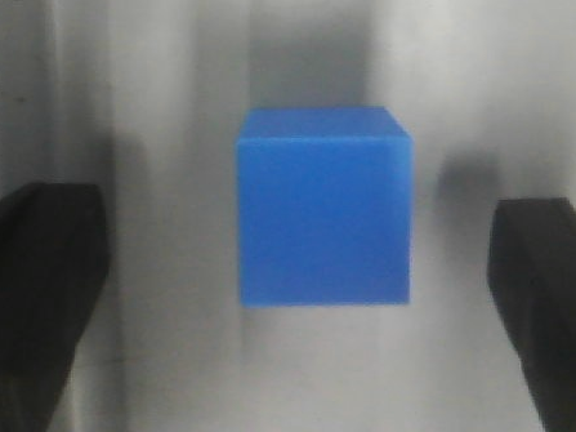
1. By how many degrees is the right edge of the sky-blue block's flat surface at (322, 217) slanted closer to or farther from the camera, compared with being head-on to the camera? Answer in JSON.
{"direction": "farther", "degrees": 3}
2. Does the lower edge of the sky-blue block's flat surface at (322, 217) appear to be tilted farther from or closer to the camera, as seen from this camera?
farther
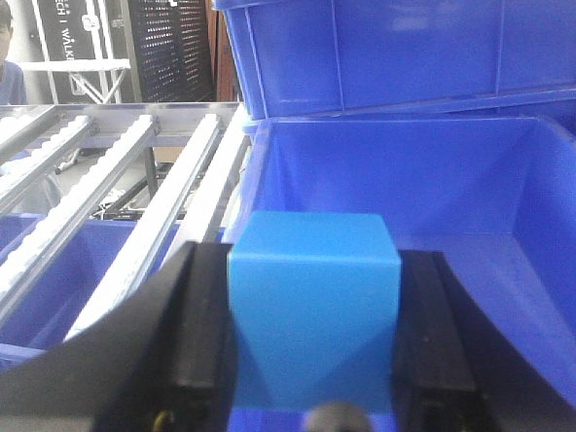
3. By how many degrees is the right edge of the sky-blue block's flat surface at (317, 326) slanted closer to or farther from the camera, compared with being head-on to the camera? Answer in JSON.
{"direction": "closer", "degrees": 1}
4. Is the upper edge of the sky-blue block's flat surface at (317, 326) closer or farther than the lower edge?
closer
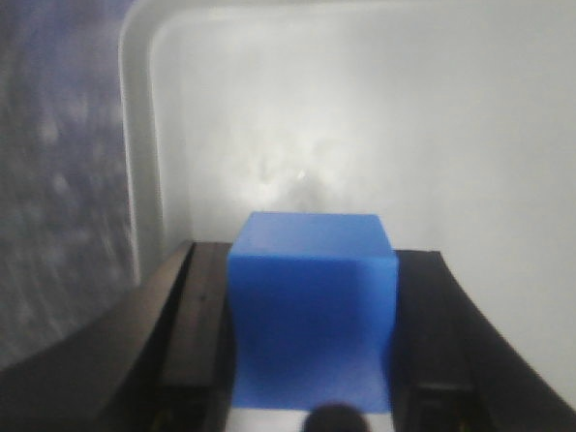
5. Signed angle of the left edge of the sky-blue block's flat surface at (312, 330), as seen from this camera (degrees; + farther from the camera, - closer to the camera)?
6
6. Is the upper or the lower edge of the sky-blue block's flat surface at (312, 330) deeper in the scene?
lower
